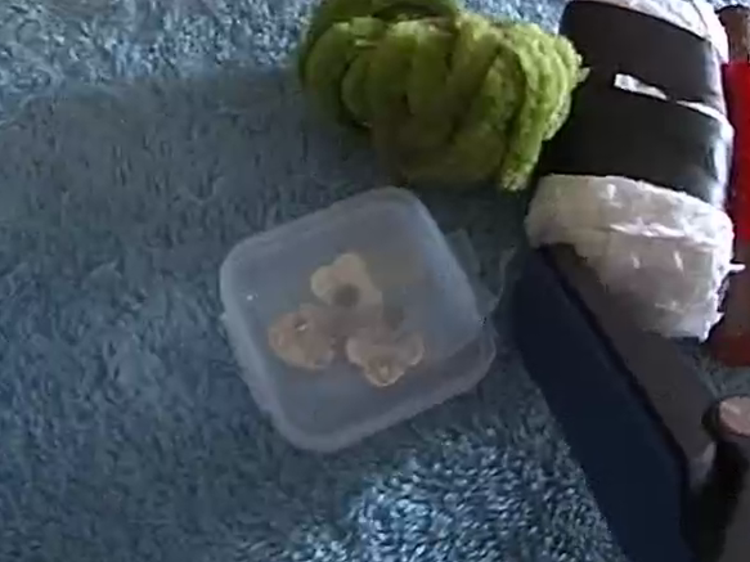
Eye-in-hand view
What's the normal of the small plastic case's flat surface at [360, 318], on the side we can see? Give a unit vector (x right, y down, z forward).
(0.11, -0.36, -0.93)

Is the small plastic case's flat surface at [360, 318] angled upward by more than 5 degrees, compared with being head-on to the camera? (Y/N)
Y

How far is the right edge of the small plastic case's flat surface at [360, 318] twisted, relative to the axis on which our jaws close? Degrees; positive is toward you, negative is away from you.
3

